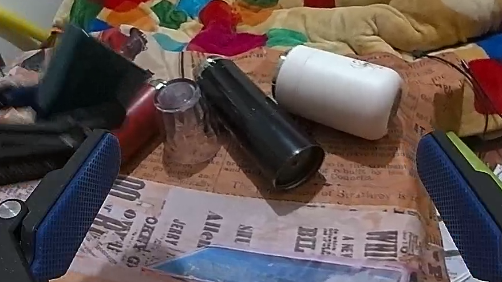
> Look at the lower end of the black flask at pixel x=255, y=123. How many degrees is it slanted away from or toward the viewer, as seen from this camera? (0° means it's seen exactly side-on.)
Toward the viewer by 40 degrees.
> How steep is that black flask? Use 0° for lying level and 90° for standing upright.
2 degrees.
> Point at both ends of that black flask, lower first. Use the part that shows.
x=307, y=181 and x=205, y=63
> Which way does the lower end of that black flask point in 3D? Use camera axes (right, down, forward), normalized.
x=0.51, y=0.63, z=-0.59
